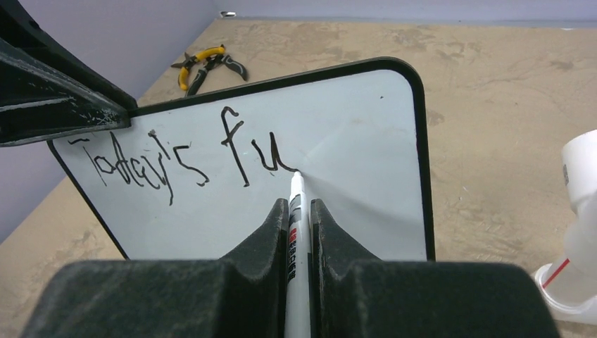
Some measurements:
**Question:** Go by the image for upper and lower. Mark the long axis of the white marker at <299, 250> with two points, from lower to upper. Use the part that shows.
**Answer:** <299, 337> and <298, 172>

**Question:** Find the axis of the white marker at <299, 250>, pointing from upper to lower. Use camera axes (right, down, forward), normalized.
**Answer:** [0.00, 0.34, -0.94]

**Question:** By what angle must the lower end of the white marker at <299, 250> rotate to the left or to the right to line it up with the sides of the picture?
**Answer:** 0 degrees

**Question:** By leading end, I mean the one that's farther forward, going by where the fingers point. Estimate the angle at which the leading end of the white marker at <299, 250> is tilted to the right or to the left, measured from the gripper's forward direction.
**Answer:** 1 degree to the left

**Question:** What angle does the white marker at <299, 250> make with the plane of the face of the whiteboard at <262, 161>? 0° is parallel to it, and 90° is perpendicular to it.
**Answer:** 71 degrees

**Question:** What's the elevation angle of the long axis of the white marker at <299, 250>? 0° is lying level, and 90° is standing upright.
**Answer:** 32 degrees

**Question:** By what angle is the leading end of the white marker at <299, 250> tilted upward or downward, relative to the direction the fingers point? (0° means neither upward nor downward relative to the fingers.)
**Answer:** 26 degrees downward

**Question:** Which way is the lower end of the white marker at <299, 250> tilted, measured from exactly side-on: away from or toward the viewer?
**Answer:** toward the viewer

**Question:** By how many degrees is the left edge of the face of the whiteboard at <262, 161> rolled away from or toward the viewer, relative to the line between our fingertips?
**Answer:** 16 degrees away from the viewer

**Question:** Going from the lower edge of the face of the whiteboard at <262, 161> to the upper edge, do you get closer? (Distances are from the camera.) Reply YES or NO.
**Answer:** YES

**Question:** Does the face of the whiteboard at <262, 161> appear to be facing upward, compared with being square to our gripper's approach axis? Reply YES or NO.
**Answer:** YES

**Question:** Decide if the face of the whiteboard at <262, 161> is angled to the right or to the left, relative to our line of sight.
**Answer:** to the left

